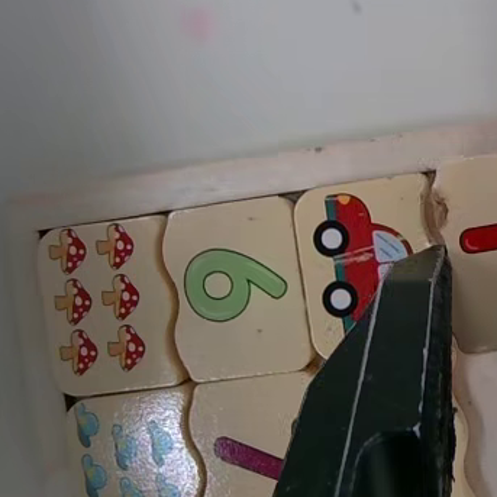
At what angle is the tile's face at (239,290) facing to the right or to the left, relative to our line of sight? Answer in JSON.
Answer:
{"direction": "left", "degrees": 26}
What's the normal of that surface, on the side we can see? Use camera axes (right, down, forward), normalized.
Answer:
x=-0.42, y=0.06, z=-0.91
